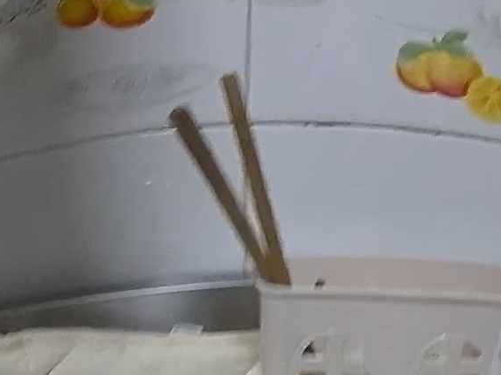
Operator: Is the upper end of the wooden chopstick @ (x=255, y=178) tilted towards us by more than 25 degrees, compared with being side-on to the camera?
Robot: No
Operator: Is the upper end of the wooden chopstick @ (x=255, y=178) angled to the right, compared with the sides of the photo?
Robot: No
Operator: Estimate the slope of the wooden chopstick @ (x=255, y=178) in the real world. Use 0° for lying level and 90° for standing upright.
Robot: 75 degrees
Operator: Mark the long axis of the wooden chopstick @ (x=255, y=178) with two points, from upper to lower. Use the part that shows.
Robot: (x=228, y=73) and (x=283, y=285)
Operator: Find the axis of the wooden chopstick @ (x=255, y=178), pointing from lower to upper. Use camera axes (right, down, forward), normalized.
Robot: [-0.25, -0.94, -0.24]
